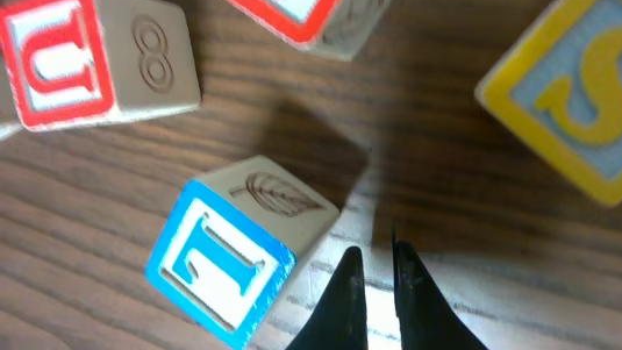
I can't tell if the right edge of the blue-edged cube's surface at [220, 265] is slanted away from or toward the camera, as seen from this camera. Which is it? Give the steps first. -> Normal (right, down, forward): (-0.37, 0.18, -0.91)
Result: toward
